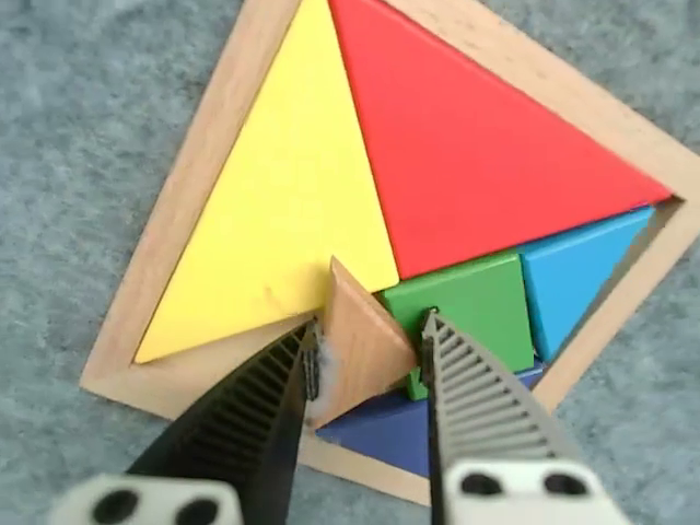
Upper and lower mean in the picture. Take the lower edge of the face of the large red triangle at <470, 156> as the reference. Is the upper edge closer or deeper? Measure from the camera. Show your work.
Normal (right, down, forward): x=0.10, y=0.35, z=-0.93
Result: closer

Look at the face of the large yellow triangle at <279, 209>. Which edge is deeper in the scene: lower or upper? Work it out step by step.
Normal (right, down, forward): x=0.09, y=0.36, z=-0.93
Result: lower

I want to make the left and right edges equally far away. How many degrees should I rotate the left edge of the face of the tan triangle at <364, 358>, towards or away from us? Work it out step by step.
Normal (right, down, forward): x=-0.06, y=0.47, z=-0.88
Result: turn it towards us by 3 deg

